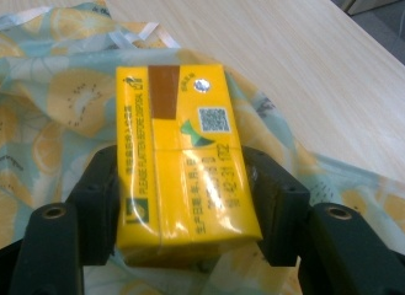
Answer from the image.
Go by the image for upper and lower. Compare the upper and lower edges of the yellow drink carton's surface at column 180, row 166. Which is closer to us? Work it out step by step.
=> Normal (right, down, forward): x=0.17, y=-0.42, z=-0.89
Result: The lower edge.
